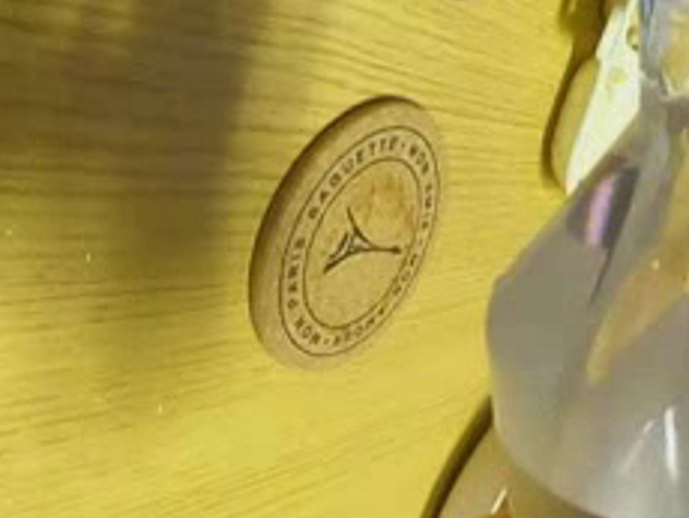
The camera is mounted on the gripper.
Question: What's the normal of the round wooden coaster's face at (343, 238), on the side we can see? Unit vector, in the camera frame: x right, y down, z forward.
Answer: x=0.79, y=0.29, z=-0.54

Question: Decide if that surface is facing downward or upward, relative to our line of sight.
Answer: Down

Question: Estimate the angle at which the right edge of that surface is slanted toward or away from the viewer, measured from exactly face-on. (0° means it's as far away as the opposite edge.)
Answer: 55° away

